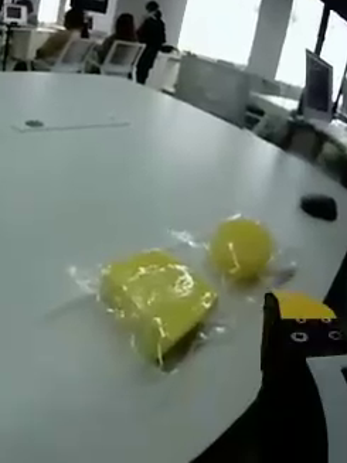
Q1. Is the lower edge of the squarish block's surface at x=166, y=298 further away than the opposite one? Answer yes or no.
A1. No.

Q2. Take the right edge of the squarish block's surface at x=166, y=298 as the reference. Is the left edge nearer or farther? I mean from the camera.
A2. Nearer.

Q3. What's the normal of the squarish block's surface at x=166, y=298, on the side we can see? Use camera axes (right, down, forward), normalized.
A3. [0.32, -0.71, -0.62]

